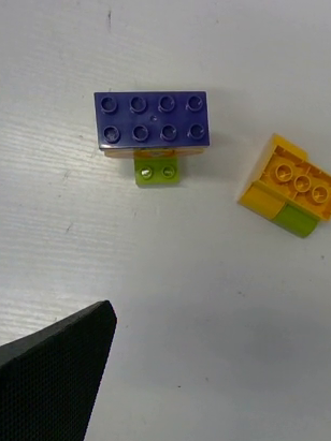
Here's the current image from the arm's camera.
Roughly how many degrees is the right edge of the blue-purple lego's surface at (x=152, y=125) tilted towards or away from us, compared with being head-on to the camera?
0°

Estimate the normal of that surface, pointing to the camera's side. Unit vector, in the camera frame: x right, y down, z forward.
[0.03, 0.03, -1.00]

